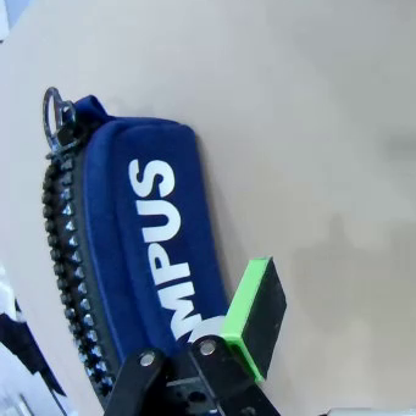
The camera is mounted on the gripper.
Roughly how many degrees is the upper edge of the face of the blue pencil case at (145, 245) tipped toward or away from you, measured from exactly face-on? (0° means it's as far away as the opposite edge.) 10 degrees away from me
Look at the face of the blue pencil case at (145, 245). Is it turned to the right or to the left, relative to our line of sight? to the right
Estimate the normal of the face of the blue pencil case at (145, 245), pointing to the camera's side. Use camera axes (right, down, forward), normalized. x=0.74, y=-0.18, z=-0.64
